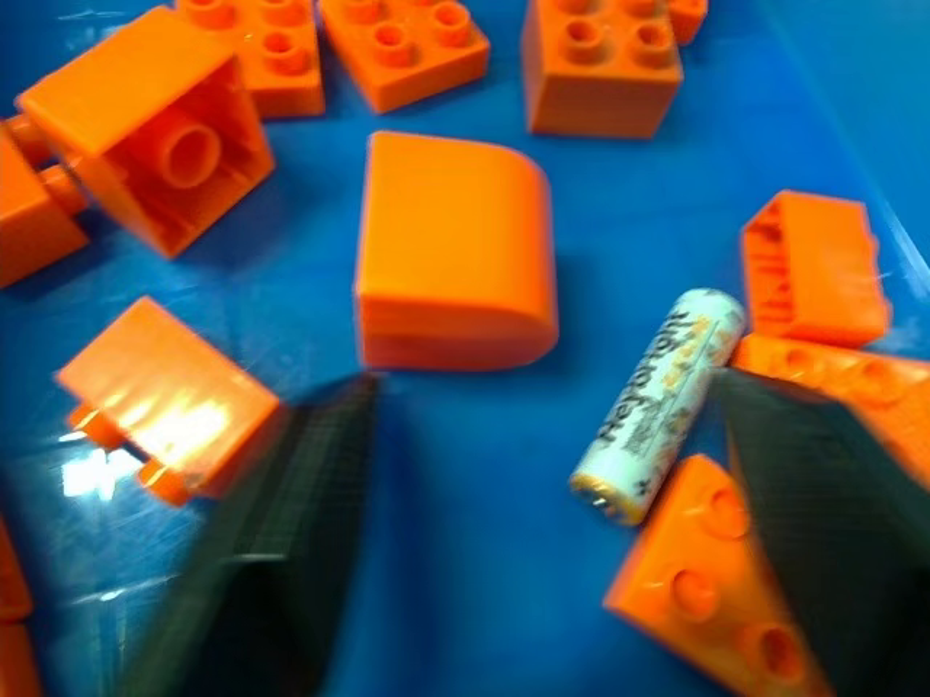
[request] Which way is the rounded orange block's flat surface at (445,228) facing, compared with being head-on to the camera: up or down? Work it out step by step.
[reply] Normal (right, down, forward): (0.15, -0.38, -0.91)
Result: up
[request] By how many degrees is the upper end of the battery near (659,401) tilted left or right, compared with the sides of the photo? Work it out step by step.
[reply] Ends: upper (716,289); lower (603,510)
Result: right by 27 degrees
